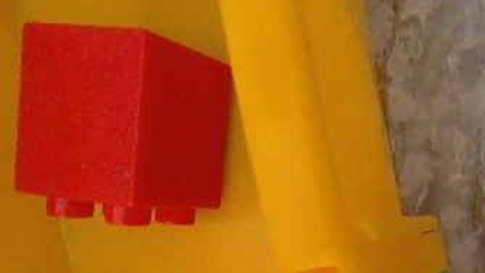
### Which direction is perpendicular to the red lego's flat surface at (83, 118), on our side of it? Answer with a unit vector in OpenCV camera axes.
(-0.44, -0.08, -0.90)

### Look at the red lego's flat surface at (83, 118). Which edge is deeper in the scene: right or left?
left

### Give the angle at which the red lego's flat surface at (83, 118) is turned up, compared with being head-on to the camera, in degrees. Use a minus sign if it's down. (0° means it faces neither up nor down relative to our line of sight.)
6

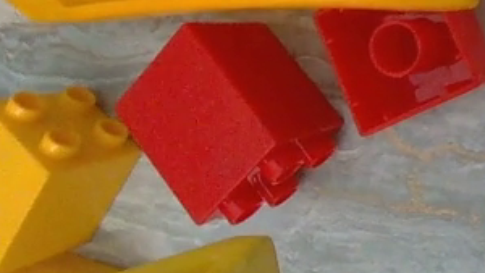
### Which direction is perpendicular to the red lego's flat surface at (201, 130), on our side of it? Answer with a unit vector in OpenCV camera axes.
(-0.61, 0.16, -0.77)

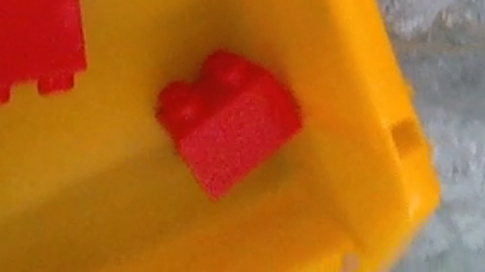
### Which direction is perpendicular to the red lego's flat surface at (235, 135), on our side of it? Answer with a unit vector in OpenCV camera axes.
(0.31, 0.26, -0.91)

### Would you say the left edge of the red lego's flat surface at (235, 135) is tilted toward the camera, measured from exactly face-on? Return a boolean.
true

